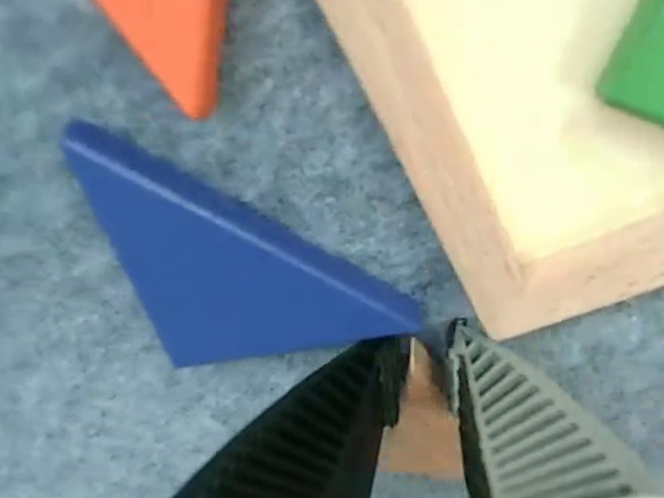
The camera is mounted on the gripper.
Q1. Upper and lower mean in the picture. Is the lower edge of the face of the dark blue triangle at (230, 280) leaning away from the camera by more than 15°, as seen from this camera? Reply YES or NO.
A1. YES

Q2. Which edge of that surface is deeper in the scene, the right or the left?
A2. left

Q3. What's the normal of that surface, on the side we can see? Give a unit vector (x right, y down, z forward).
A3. [-0.11, 0.54, -0.83]

